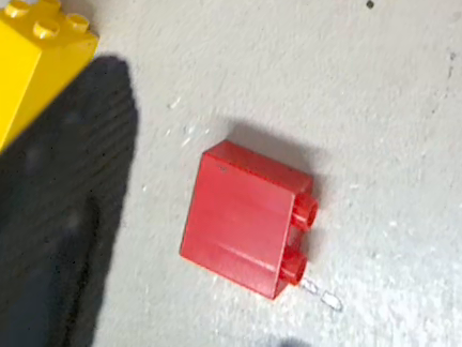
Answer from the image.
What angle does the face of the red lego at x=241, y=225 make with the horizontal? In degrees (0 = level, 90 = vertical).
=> 1°
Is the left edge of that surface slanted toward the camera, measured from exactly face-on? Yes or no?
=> no
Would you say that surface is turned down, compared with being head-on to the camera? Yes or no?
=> yes
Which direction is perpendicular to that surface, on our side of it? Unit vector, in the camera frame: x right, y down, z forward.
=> [-0.48, 0.25, -0.84]
